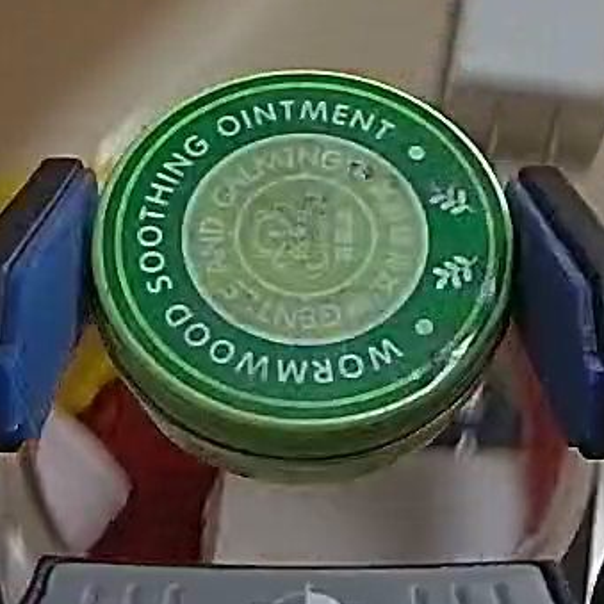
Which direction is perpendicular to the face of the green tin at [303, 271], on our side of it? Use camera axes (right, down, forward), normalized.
x=-0.04, y=-0.36, z=-0.93
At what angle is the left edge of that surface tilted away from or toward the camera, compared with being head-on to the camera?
away from the camera by 3 degrees
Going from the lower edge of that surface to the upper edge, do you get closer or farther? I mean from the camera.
farther
